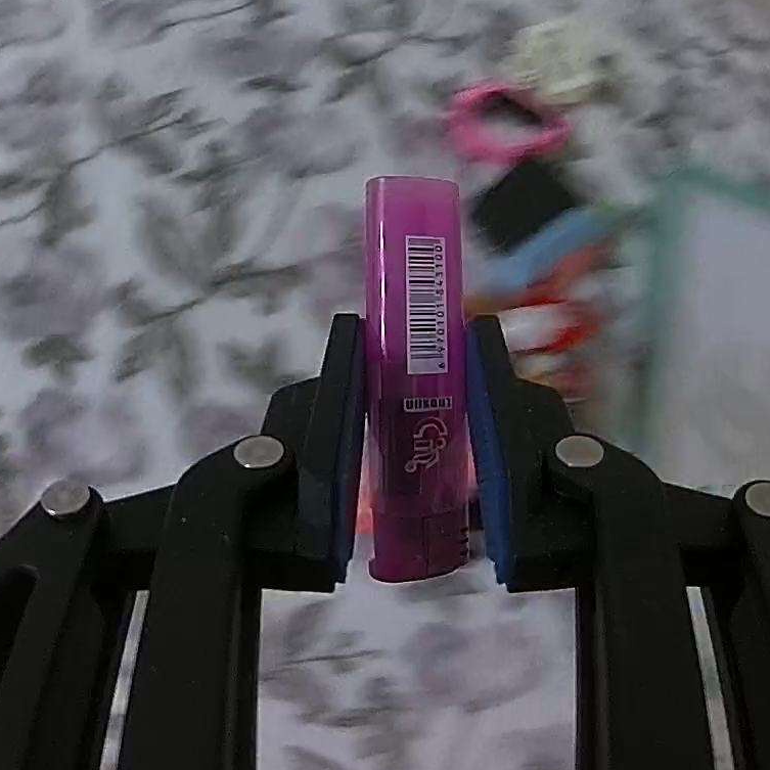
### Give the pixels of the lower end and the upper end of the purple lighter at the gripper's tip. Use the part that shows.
column 424, row 580 and column 410, row 175

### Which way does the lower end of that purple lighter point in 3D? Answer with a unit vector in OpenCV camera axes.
x=0.03, y=1.00, z=0.09

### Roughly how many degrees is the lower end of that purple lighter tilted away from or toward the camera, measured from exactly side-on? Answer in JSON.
{"direction": "away", "degrees": 5}

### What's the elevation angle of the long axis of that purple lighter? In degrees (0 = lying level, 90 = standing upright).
16 degrees

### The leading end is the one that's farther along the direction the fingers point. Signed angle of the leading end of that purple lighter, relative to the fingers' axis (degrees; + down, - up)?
-60

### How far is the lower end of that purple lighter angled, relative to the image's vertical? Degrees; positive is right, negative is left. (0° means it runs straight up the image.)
2

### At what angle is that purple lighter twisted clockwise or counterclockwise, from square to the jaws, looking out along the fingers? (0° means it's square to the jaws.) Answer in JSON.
{"direction": "counterclockwise", "degrees": 2}

